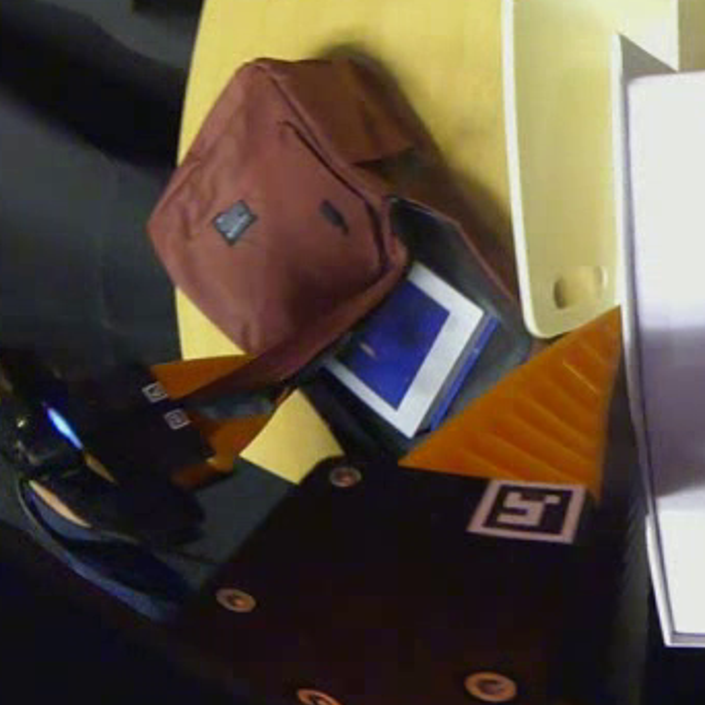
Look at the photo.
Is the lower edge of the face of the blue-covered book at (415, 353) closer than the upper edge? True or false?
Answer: False.
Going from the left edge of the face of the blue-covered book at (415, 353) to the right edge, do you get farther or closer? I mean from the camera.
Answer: Closer.
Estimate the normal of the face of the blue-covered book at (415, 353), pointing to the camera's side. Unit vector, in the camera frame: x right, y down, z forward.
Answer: [-0.71, 0.26, -0.66]
